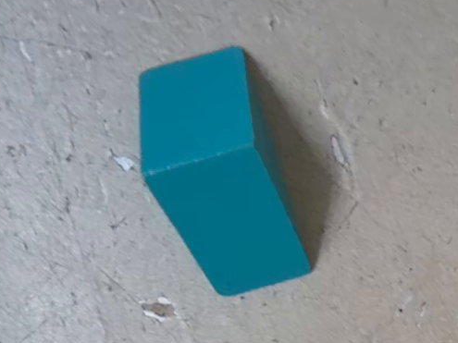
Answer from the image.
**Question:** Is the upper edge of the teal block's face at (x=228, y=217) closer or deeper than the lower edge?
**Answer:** closer

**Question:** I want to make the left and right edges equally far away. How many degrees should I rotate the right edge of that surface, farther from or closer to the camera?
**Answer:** 0 degrees

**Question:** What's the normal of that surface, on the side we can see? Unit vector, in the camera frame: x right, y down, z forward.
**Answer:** (0.00, 0.56, -0.83)

